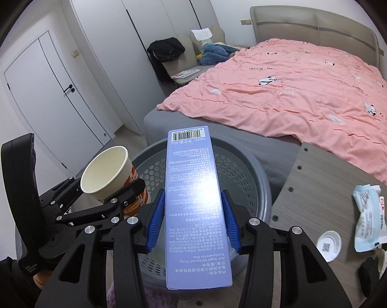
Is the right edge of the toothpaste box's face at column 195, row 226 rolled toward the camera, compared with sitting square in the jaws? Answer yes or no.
yes
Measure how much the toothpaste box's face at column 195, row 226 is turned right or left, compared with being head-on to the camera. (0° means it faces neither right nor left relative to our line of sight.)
left by 7°
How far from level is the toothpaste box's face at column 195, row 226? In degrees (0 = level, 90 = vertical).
12°
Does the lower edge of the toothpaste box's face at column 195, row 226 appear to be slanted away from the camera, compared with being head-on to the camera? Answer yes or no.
no
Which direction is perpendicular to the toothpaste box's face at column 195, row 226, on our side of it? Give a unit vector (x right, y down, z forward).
[-0.14, -0.67, -0.73]
